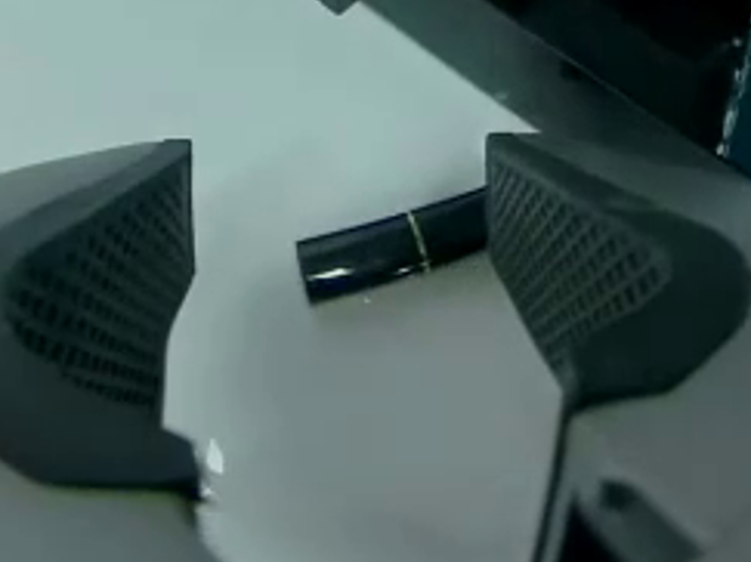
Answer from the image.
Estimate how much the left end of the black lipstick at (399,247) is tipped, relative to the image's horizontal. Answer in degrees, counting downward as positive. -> 19
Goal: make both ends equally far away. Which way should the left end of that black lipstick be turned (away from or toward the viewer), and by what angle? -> Turn it away from the viewer by 6 deg.
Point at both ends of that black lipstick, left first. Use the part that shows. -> (301,277) and (493,212)
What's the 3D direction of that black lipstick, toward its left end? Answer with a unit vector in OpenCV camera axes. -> [-0.95, 0.31, -0.04]
